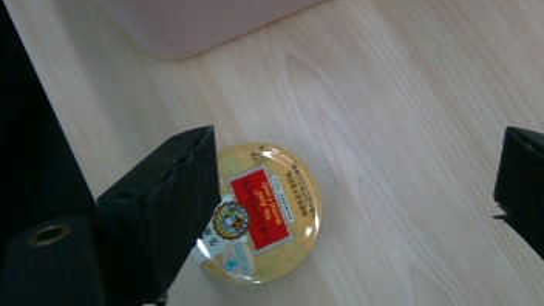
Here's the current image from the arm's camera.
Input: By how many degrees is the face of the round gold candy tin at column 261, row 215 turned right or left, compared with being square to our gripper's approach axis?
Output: 6° right
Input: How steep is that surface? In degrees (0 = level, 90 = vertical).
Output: 2°
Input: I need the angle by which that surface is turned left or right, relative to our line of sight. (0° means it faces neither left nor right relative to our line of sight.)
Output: 5° left
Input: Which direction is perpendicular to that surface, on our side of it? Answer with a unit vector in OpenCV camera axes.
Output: (-0.06, -0.14, -0.99)
